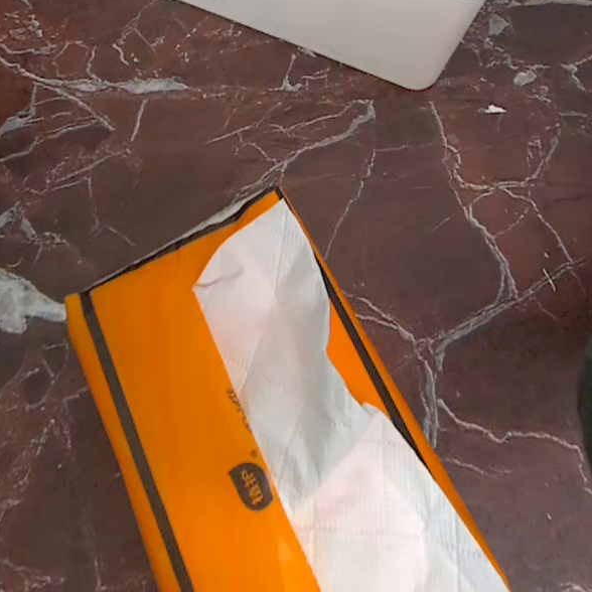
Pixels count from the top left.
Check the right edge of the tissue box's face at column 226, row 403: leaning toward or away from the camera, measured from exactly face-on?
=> Toward the camera.
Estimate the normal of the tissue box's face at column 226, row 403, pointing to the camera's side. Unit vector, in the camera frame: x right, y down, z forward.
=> (-0.08, -0.13, -0.99)
